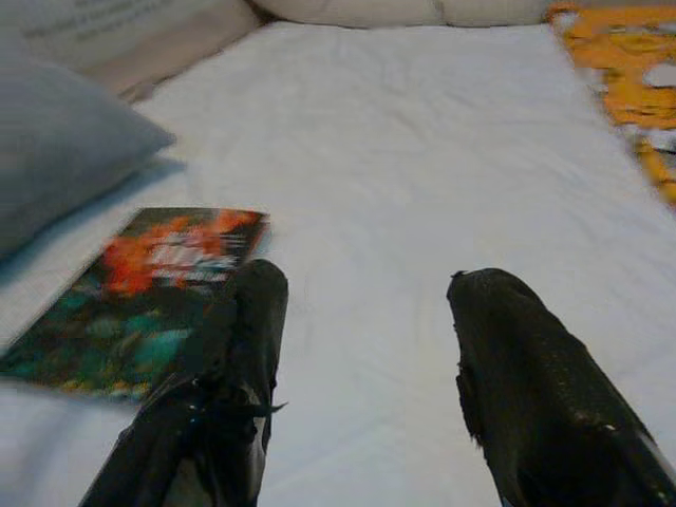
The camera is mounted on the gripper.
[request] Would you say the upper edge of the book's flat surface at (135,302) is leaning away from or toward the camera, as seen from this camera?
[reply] away
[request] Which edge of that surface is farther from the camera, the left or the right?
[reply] left
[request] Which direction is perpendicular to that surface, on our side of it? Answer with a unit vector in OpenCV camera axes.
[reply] x=-0.08, y=-0.72, z=-0.69
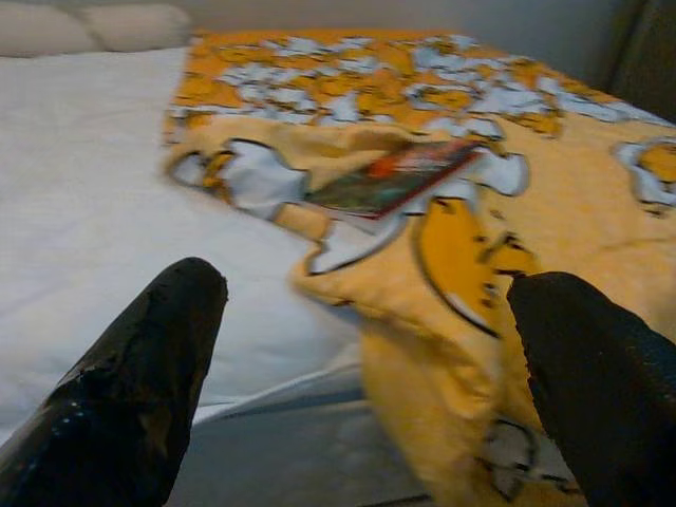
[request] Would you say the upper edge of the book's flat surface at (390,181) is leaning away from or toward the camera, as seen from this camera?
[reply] away
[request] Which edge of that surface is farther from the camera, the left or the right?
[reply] left
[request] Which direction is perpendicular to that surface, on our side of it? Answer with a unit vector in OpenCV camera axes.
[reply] x=-0.28, y=-0.85, z=-0.45
